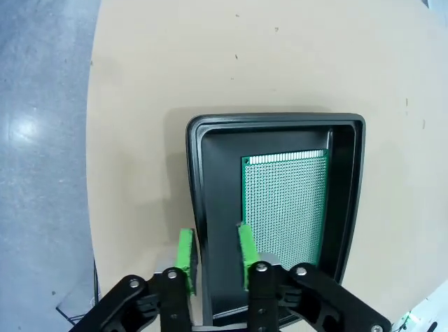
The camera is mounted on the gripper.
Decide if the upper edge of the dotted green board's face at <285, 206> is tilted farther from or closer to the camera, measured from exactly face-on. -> closer
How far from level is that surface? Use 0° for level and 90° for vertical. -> 1 degree
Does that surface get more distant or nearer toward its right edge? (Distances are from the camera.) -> more distant
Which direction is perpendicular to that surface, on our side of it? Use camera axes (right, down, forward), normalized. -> x=0.34, y=0.19, z=-0.92
